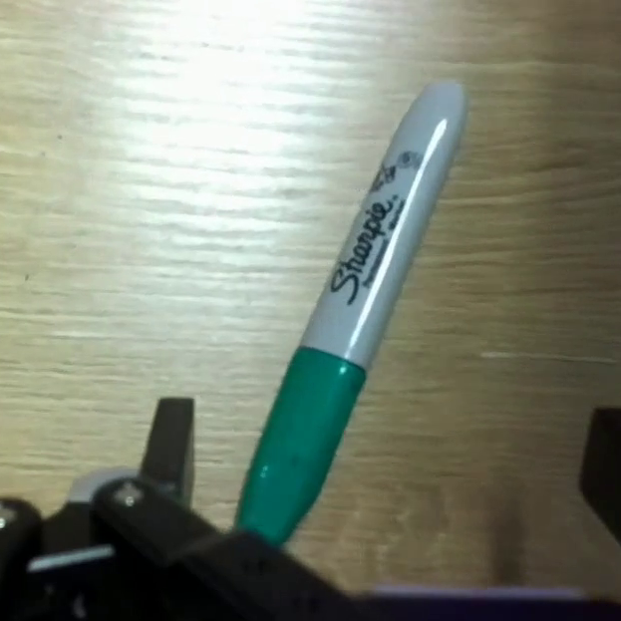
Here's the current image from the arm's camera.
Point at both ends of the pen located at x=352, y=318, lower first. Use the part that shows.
x=262, y=538 and x=448, y=81
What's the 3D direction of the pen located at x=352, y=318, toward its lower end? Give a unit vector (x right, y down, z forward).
(-0.37, 0.90, -0.25)
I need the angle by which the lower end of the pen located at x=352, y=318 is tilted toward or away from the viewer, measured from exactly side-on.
17 degrees toward
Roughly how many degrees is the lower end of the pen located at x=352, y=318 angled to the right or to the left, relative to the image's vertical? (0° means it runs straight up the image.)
22 degrees left
